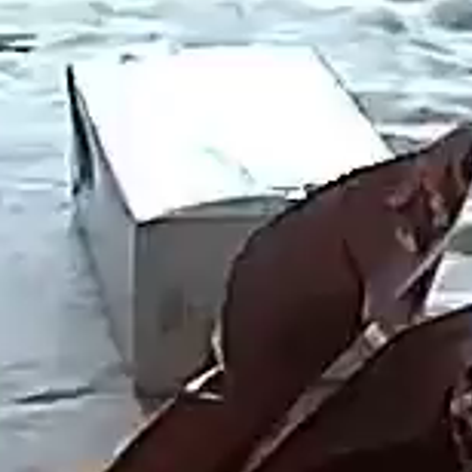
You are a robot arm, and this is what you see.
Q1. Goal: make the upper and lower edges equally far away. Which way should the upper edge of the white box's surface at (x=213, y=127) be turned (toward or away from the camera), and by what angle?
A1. Turn it 69 degrees toward the camera

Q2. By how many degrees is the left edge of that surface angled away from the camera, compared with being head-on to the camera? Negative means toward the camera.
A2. -2

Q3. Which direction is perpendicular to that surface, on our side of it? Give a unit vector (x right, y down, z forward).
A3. (0.02, -0.91, -0.41)

